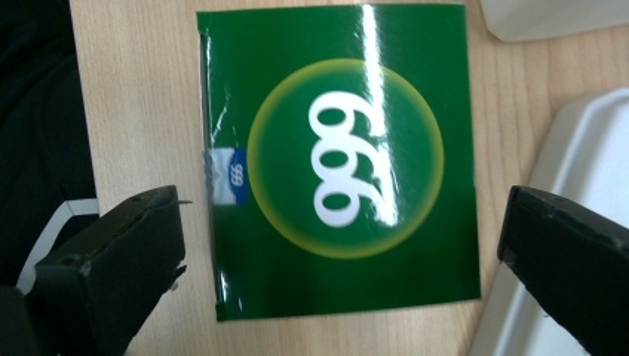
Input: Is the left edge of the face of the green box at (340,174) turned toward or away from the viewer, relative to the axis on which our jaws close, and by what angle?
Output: Toward by 2°
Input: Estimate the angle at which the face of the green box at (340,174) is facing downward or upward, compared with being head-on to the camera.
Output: 0°
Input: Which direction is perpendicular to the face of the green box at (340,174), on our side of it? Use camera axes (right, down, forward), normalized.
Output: (0.05, 0.02, -1.00)
